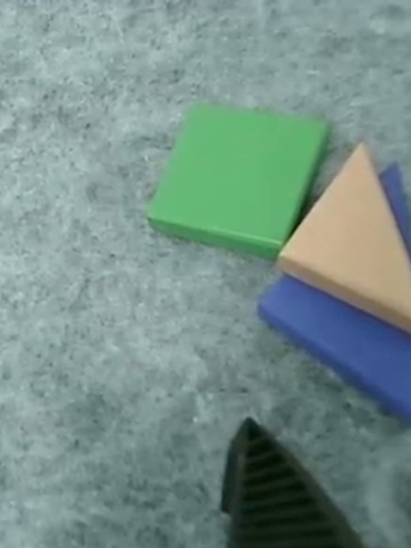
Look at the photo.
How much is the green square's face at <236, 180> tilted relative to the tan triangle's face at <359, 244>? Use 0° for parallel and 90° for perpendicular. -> 2 deg
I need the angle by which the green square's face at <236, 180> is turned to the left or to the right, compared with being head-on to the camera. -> 0 deg
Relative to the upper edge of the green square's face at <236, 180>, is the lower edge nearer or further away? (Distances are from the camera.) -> nearer
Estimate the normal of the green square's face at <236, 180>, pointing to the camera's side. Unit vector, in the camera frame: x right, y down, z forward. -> x=-0.03, y=-0.39, z=-0.92
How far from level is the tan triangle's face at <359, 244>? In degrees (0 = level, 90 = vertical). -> 0 deg
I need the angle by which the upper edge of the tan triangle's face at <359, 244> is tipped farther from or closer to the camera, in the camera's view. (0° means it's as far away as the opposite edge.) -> farther from the camera by 27 deg
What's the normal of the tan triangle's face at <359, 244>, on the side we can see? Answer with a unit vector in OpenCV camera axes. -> x=-0.04, y=-0.42, z=-0.91
